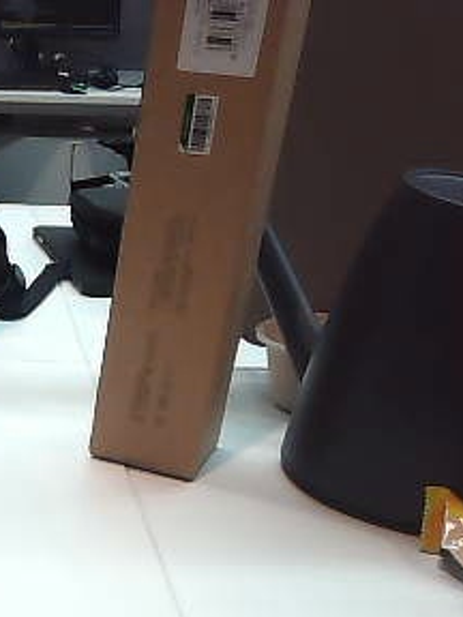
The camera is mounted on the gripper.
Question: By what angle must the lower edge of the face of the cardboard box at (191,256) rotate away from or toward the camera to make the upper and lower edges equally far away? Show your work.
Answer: Normal (right, down, forward): (-0.18, 0.20, -0.96)
Result: Turn it toward the camera by 9°.

